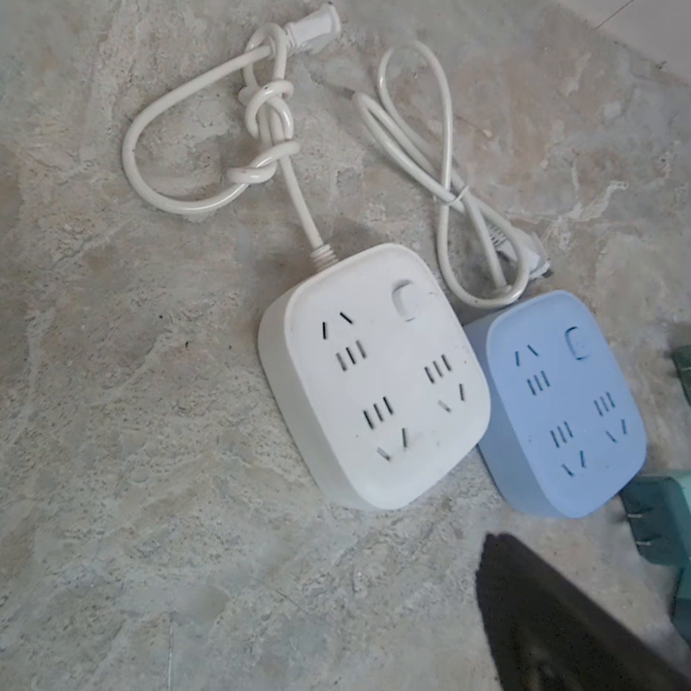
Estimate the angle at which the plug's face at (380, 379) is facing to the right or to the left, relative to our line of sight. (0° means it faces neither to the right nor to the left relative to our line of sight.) 38° right.
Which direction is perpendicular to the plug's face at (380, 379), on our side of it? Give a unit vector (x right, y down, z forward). x=0.56, y=-0.20, z=-0.80
